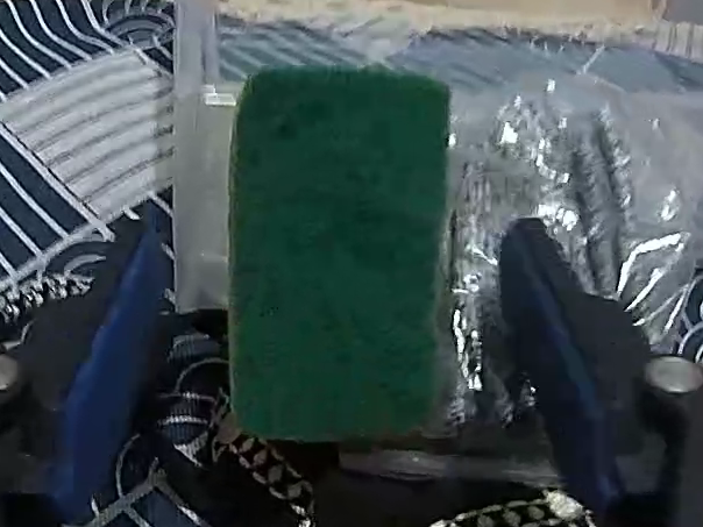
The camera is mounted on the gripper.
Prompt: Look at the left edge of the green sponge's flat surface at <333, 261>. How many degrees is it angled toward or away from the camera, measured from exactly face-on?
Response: toward by 6°

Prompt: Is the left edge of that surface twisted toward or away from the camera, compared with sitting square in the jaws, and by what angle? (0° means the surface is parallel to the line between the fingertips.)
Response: toward by 6°

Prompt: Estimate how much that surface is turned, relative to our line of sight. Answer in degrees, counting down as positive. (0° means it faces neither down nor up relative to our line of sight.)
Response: 4

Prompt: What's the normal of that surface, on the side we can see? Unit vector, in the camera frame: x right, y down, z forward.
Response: [0.13, 0.07, -0.99]

